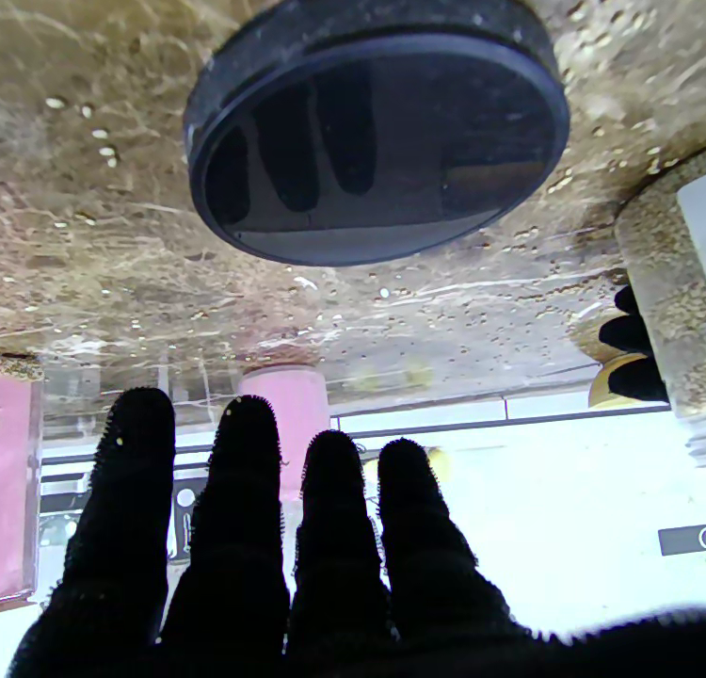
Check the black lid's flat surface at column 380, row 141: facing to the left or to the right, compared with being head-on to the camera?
Right.

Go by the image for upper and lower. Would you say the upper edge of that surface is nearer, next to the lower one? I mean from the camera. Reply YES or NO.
YES

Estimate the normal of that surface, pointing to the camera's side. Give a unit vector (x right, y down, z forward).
x=0.14, y=0.94, z=-0.30

